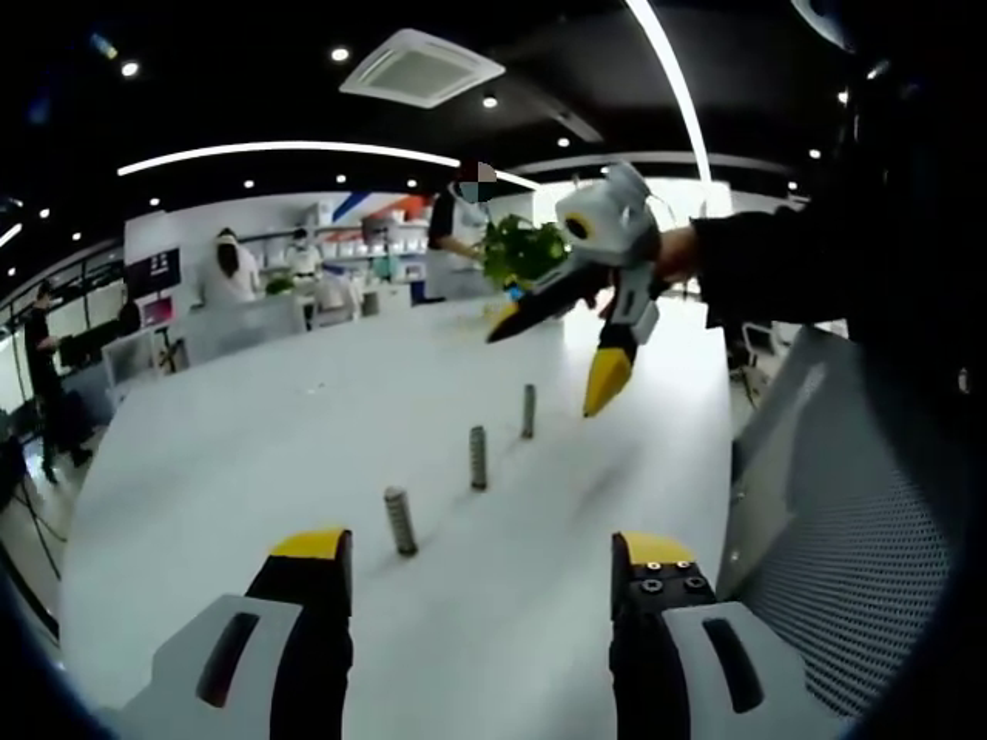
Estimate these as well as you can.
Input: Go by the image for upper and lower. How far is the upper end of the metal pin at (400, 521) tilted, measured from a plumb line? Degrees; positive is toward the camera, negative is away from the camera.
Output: -1
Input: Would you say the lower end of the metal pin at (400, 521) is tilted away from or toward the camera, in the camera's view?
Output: Away
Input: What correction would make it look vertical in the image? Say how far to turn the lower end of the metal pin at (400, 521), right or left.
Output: Turn it left by 12°
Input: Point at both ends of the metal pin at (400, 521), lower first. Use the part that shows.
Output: (408, 555) and (393, 487)
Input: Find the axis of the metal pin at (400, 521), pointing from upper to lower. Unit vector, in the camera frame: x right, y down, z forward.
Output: (0.00, 0.96, 0.29)
